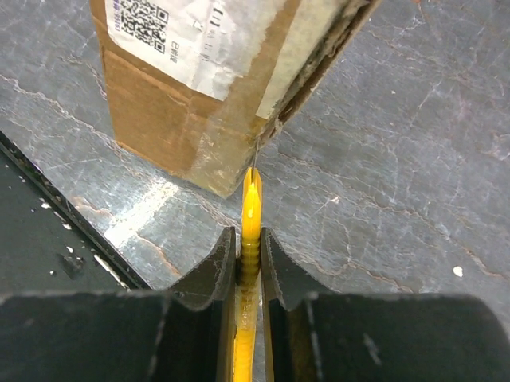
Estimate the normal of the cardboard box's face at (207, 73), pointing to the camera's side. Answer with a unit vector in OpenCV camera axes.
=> (-0.34, 0.82, -0.46)
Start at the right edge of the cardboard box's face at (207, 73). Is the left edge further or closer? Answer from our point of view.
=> further
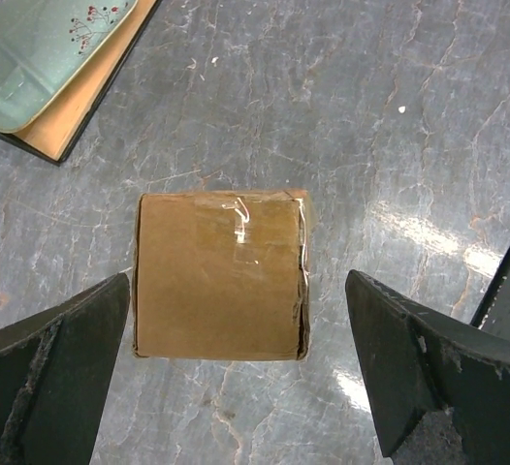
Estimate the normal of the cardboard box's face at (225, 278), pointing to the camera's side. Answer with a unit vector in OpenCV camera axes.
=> (-0.07, -0.04, -1.00)
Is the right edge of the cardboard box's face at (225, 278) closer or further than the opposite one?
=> closer
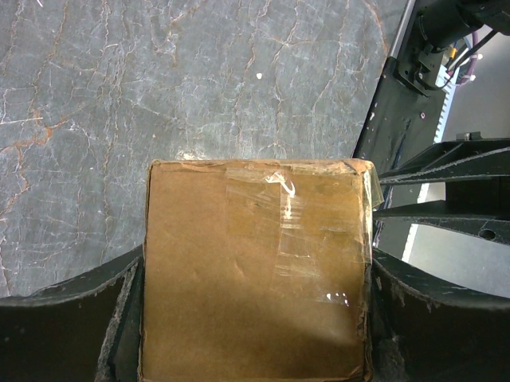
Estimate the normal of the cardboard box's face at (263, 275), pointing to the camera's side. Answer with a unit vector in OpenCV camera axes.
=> (0.00, -0.07, -1.00)
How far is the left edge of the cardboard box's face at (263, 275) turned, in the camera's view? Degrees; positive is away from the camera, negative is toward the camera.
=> -1
